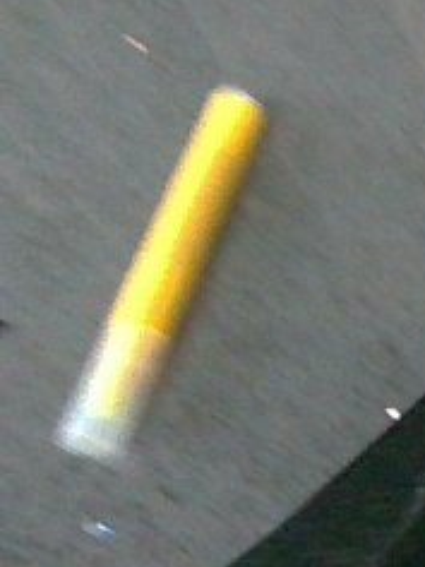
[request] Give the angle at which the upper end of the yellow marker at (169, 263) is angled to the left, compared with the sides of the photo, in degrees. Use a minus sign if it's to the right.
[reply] -24
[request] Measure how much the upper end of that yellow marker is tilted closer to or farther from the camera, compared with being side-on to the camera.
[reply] farther from the camera by 26°
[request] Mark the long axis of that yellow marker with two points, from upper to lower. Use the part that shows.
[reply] (244, 91) and (84, 455)
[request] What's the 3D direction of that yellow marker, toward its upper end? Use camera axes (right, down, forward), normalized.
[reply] [0.28, -0.86, 0.43]
